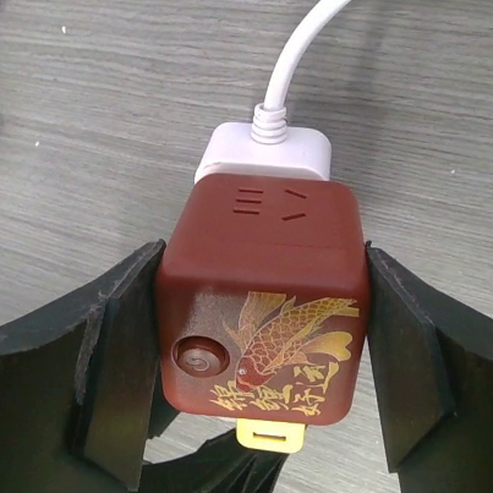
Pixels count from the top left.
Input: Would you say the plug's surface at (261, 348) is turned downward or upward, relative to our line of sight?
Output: downward
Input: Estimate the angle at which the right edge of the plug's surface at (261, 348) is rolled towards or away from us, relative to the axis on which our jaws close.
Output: towards us by 4°
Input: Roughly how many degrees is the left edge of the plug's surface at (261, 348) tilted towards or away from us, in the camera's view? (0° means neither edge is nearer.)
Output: away from us by 7°
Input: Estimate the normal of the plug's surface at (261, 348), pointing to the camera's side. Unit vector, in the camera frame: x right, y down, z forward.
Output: x=-0.12, y=0.52, z=-0.85
